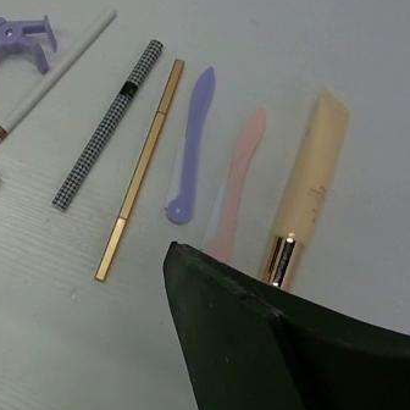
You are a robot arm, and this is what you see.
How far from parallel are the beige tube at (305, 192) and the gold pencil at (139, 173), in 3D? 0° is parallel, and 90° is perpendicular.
4 degrees.
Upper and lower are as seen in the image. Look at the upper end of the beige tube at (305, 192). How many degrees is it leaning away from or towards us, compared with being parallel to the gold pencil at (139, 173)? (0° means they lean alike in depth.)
3 degrees away.
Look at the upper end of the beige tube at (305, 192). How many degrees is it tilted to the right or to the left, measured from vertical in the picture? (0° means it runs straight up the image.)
19 degrees right.
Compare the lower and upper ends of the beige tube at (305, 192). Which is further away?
Upper.
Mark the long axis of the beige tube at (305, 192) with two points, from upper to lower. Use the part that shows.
(339, 92) and (271, 285)
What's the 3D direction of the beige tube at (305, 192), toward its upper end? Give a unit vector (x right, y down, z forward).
x=0.34, y=-0.89, z=0.30
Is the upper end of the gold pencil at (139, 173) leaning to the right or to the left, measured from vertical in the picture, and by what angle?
20 degrees right.
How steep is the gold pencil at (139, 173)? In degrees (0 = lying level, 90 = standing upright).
0 degrees.
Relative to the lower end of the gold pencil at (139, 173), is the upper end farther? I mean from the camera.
Yes.
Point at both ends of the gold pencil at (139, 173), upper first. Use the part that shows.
(181, 59) and (99, 281)
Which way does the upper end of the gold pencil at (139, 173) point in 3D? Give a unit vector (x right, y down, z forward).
x=0.30, y=-0.92, z=0.26
